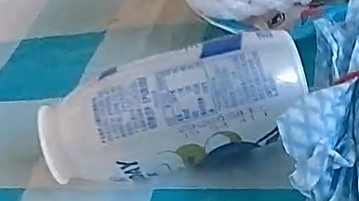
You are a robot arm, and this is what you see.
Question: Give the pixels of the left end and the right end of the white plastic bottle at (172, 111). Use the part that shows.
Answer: (41, 155) and (305, 71)

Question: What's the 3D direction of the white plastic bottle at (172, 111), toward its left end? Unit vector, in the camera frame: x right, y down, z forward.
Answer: (-0.95, 0.29, 0.08)

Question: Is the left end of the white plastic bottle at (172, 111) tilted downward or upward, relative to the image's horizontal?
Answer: downward

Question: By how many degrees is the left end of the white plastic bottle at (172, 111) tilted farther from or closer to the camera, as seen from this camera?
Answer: farther from the camera by 6 degrees

